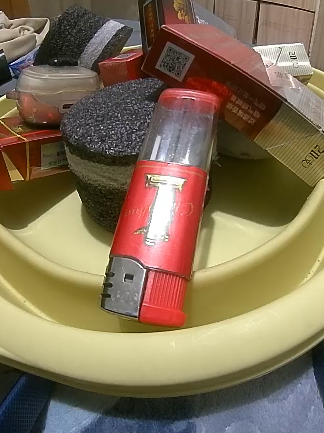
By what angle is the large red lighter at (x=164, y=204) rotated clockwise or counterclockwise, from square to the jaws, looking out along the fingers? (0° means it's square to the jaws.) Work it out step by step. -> Ends: upper (x=193, y=89); lower (x=138, y=322)
Axis, lower to upper (right, down, forward): (0.21, -0.90, 0.39)
Fingers: (0.08, -0.13, 0.99)
Result: Clockwise by 12°.
